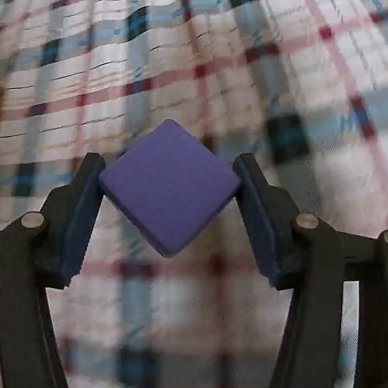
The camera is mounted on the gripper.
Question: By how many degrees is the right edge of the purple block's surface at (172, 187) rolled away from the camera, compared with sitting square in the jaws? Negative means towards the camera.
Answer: -1

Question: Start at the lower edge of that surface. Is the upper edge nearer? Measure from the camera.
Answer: no

